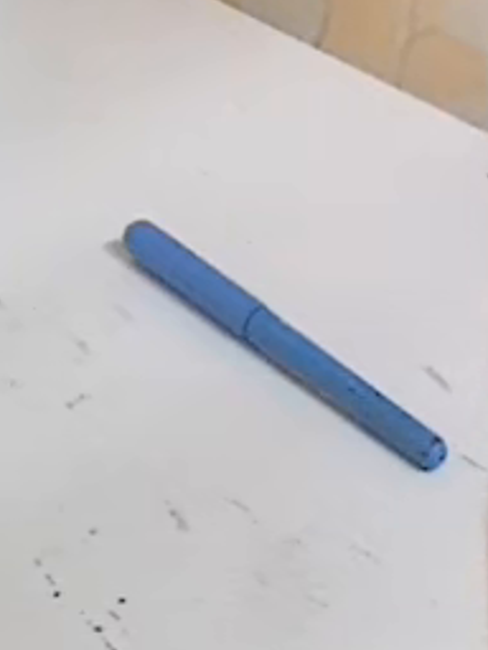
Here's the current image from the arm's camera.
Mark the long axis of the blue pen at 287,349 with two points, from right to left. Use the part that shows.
442,462 and 124,231
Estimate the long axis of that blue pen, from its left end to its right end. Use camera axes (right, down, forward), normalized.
x=0.69, y=0.47, z=-0.54
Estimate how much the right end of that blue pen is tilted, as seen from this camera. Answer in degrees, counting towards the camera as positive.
32
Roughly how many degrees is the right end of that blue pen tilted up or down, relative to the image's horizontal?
36° down
